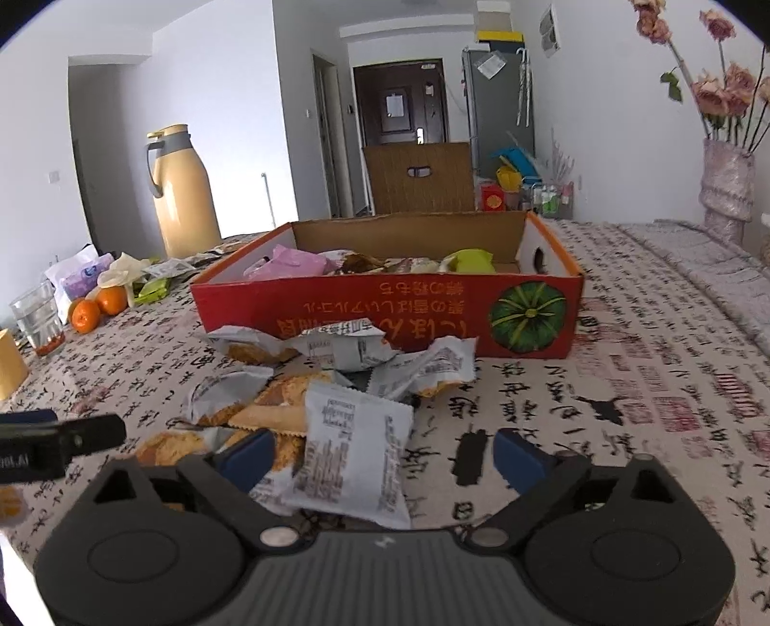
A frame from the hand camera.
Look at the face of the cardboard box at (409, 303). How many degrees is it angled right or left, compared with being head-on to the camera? 9 deg left
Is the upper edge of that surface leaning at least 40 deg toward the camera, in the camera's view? no
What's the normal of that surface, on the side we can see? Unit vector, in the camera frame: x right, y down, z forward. [-0.19, 0.50, -0.85]
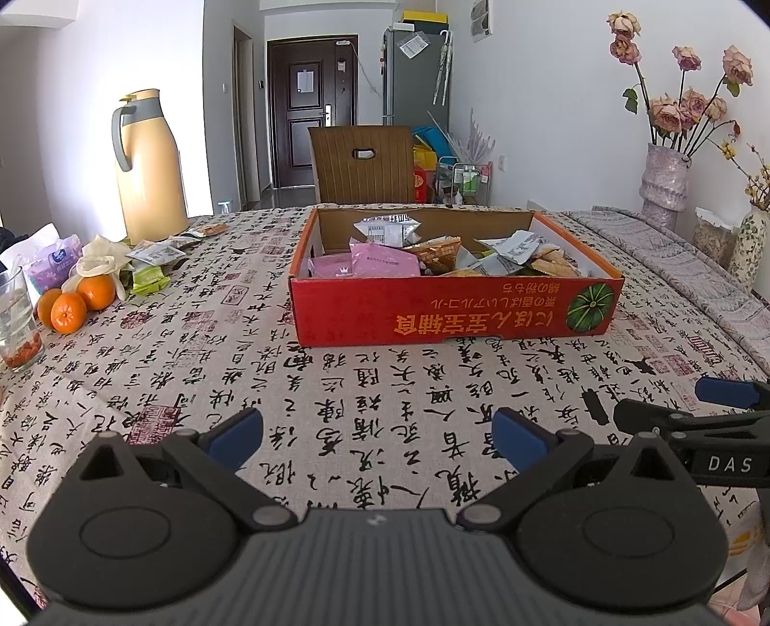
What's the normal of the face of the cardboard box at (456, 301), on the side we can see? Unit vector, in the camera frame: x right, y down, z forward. [0.08, 0.56, -0.82]
